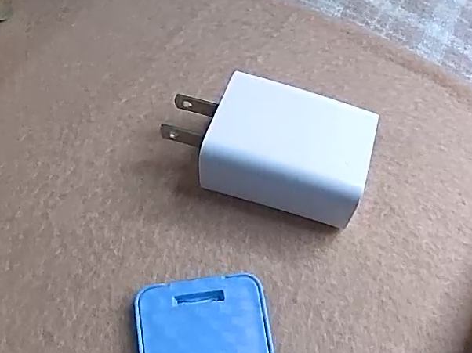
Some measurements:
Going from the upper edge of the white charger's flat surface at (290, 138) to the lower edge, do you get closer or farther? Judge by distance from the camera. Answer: closer
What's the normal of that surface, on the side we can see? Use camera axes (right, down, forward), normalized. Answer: (0.04, -0.51, -0.86)
